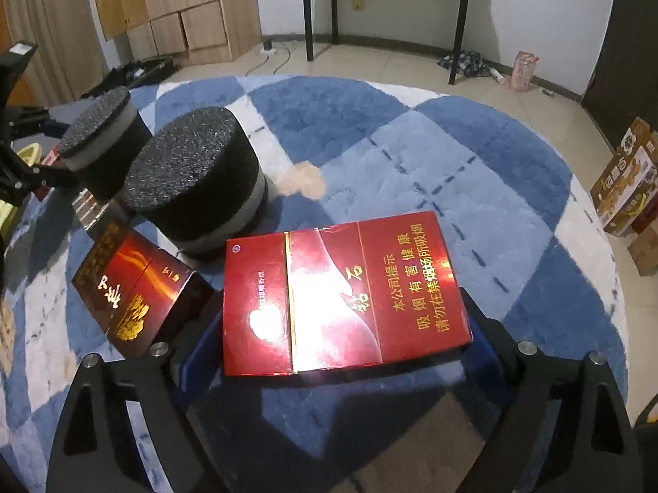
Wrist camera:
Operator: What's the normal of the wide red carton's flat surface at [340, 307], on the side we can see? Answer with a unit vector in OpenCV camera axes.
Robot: [-0.12, -0.46, -0.88]
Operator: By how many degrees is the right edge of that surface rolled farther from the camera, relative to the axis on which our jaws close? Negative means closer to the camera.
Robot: -5
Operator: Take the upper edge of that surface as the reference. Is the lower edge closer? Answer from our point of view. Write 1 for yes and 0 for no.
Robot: 1
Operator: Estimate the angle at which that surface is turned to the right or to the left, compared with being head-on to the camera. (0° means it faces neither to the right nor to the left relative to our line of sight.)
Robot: to the left by 5 degrees
